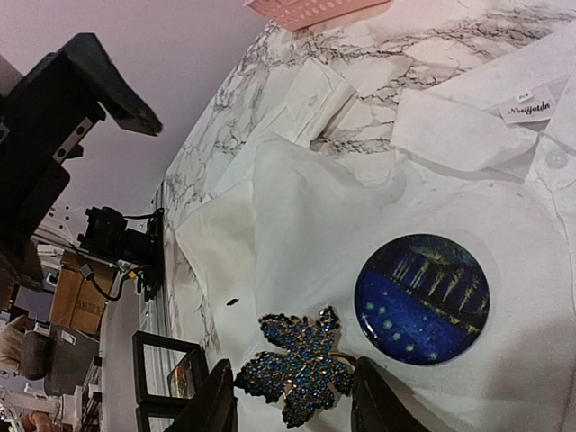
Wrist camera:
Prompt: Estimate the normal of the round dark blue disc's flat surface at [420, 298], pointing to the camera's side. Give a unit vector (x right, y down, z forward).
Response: x=-0.27, y=-0.52, z=-0.81

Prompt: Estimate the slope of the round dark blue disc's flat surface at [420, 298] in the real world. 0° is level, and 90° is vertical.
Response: 32°

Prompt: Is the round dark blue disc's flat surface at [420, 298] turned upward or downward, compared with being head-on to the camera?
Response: upward

